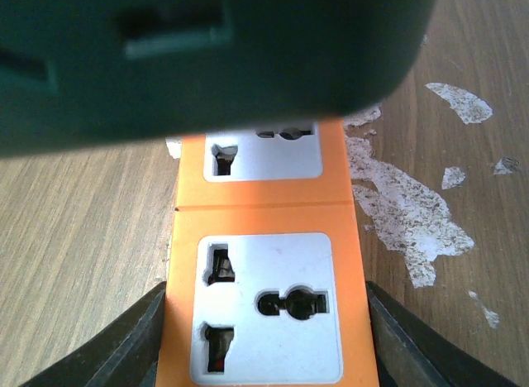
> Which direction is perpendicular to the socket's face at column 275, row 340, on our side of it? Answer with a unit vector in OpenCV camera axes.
x=-0.08, y=-0.42, z=-0.91
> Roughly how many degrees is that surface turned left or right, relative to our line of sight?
3° left
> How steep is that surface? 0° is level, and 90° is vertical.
3°
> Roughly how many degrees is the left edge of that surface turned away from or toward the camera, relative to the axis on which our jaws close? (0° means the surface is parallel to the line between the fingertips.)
4° away
